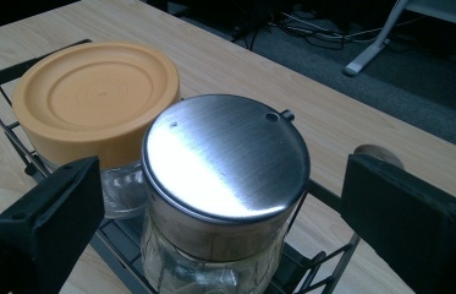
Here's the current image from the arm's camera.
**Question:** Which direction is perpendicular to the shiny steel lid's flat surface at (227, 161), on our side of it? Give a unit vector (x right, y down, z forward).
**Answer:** [0.13, -0.64, -0.76]

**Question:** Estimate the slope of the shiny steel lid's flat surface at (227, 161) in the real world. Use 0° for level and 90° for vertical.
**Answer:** 0°.

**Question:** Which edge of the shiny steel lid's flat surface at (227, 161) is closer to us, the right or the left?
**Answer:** Left.

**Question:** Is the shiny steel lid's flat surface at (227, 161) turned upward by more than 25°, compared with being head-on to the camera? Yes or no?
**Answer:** Yes.

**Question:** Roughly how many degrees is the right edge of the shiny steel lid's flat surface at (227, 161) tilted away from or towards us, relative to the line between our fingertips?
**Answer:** Away by 2°.

